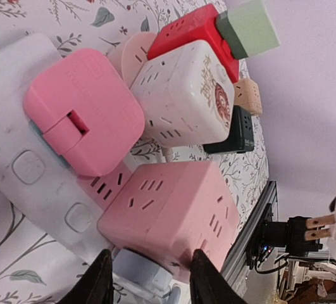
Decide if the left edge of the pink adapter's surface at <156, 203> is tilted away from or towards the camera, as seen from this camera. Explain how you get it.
Normal (right, down, forward): (-0.45, -0.72, -0.53)
Result: Away from the camera.

